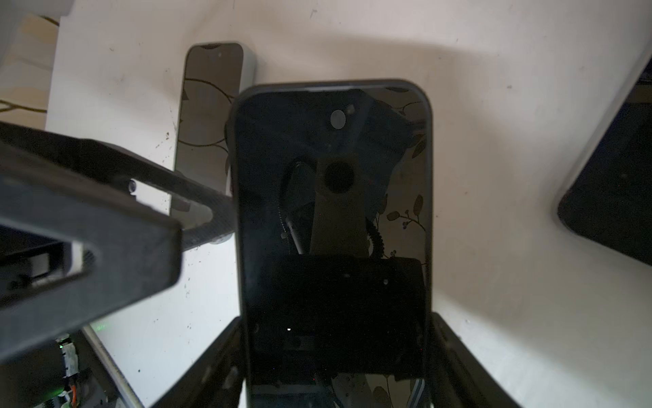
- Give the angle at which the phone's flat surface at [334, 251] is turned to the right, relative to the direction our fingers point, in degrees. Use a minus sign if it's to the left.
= -2
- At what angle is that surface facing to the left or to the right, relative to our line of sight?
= 1° to the left
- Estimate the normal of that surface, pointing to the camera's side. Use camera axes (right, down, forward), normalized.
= [-0.06, 0.06, -1.00]
